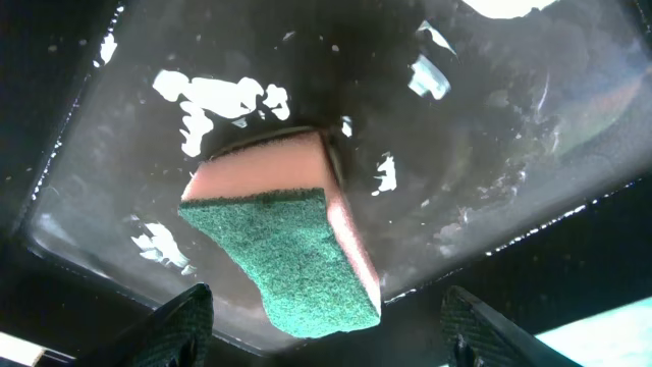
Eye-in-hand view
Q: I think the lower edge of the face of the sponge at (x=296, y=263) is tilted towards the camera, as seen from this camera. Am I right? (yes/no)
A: No.
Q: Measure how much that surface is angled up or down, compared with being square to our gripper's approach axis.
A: 14° down.
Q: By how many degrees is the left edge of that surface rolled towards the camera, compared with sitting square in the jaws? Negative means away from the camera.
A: -4
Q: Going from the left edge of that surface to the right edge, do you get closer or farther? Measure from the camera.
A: Closer.
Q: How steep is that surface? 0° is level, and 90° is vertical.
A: 3°.
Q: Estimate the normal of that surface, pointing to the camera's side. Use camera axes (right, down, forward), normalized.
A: (-0.08, 0.65, -0.76)
